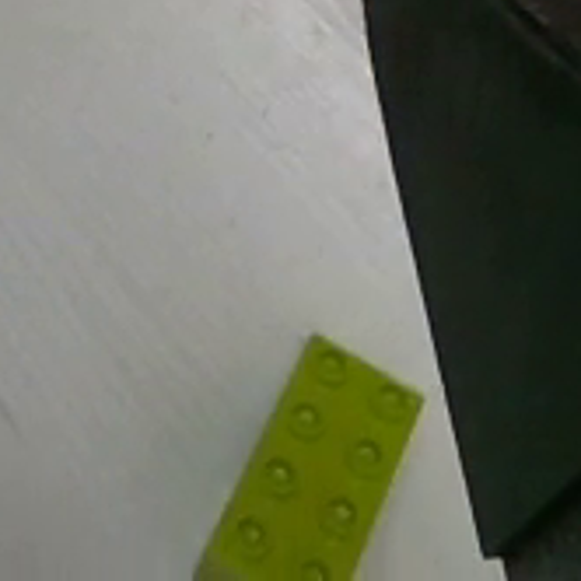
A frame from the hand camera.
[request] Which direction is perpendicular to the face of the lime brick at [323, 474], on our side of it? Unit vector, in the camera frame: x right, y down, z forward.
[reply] (0.19, -0.46, -0.87)
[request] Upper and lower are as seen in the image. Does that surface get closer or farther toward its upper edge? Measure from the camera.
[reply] Farther.
